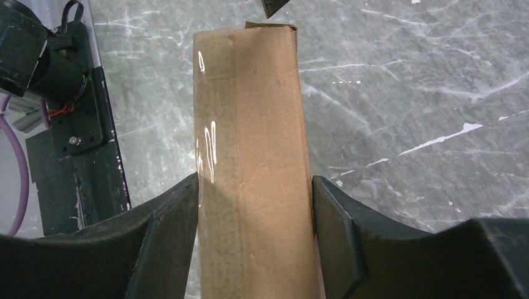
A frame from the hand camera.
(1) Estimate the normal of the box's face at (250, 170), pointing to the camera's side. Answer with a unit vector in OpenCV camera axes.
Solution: (0.02, -0.19, -0.98)
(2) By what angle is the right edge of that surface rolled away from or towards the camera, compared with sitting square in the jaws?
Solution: Away by 2 degrees
